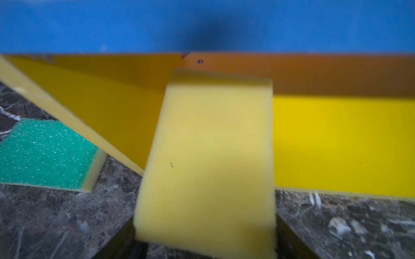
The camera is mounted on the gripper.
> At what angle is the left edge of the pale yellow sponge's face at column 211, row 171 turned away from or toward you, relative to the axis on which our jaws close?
Away from me by 2°.
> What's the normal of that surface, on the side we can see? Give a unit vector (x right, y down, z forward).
x=0.00, y=-0.37, z=-0.93
